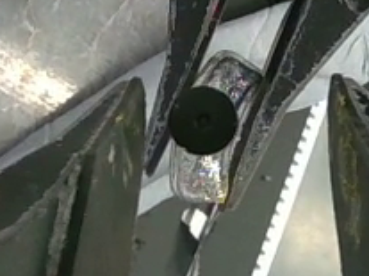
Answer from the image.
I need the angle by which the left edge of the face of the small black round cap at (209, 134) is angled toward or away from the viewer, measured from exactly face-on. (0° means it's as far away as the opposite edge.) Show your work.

Normal (right, down, forward): (-0.09, 0.07, -0.99)
Result: Away by 3°.

